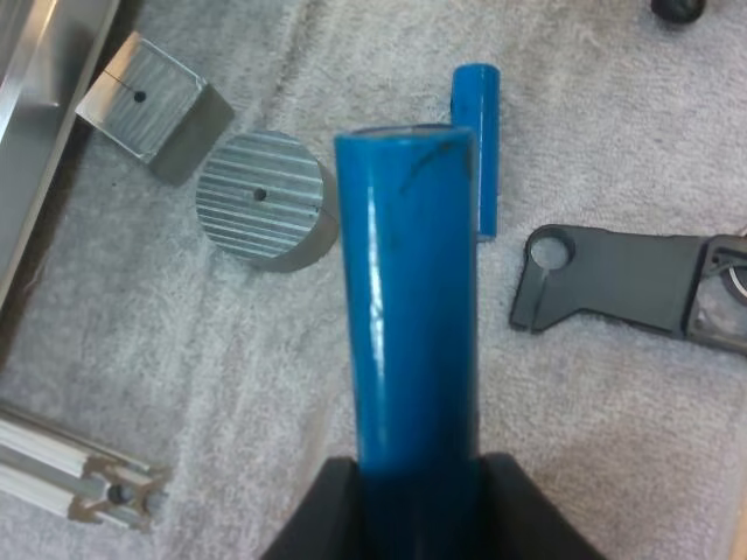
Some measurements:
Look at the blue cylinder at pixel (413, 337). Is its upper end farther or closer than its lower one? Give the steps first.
Ends: upper (403, 126); lower (424, 559)
Axis, lower to upper (right, down, forward): [-0.06, -0.96, -0.28]
Result: closer
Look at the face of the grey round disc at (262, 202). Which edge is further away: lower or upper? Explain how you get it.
Normal (right, down, forward): [-0.20, -0.11, -0.97]
Result: upper
